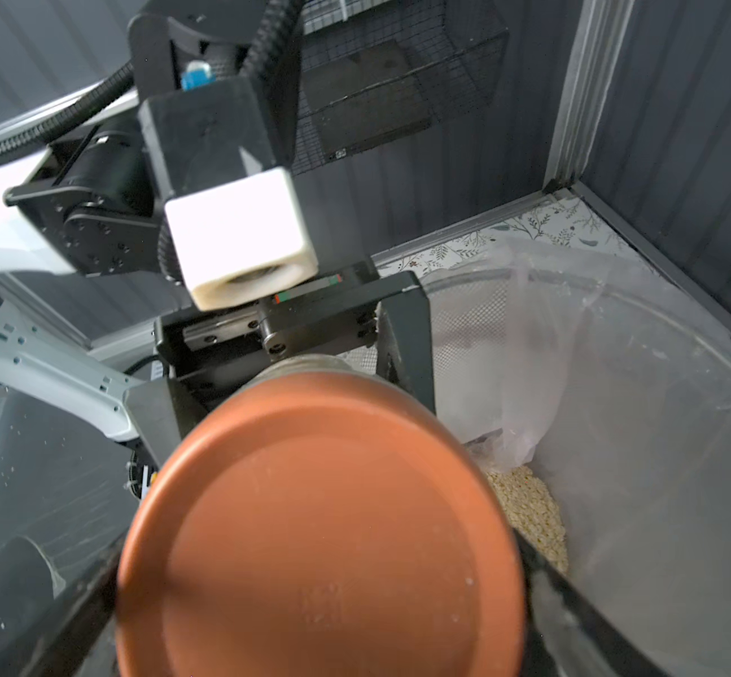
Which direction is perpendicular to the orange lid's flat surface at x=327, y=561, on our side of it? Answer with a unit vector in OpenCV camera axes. x=0.08, y=0.05, z=-1.00
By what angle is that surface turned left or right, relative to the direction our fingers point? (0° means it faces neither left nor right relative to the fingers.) Left by 1°.
